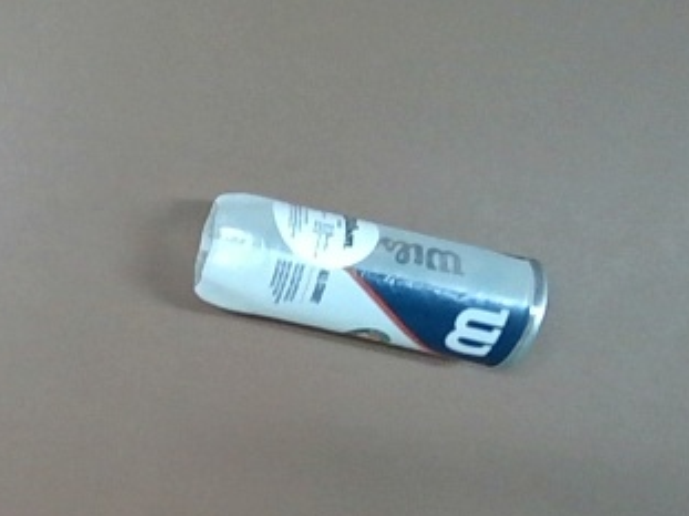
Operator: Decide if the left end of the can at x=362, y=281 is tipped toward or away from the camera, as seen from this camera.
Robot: toward the camera
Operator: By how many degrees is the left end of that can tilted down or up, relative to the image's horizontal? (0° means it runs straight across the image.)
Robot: up by 15°
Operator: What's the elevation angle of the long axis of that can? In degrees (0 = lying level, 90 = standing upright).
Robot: 1°
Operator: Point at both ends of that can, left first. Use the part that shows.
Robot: x=201, y=238 and x=537, y=329
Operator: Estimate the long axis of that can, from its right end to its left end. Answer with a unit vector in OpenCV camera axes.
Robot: (-0.93, -0.28, -0.25)
